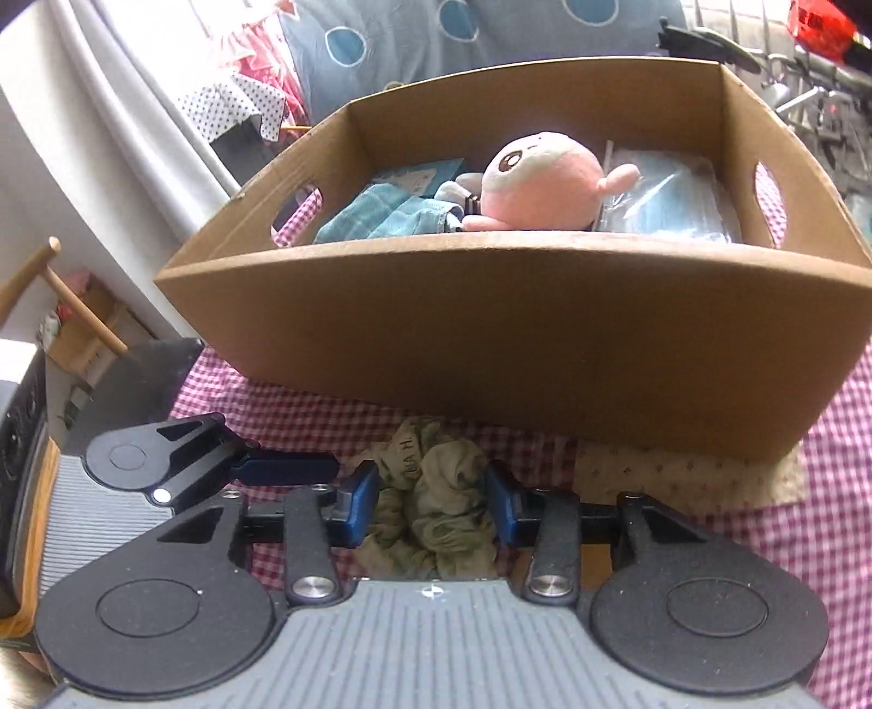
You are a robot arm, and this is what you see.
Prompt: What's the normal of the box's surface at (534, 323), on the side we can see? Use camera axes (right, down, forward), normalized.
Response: [-0.34, 0.77, -0.54]

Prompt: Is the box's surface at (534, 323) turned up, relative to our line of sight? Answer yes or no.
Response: no

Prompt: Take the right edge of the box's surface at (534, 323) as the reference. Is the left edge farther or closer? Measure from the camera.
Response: farther

